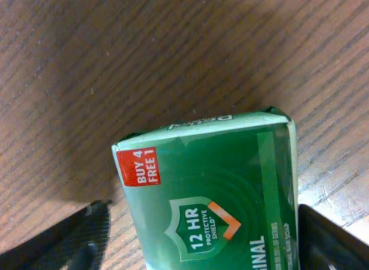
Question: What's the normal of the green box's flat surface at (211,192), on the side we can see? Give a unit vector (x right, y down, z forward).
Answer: x=-0.11, y=0.22, z=-0.97

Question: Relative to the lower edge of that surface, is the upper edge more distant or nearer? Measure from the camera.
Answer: nearer

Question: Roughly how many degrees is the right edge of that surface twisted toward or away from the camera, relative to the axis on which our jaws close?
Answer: 3° toward the camera

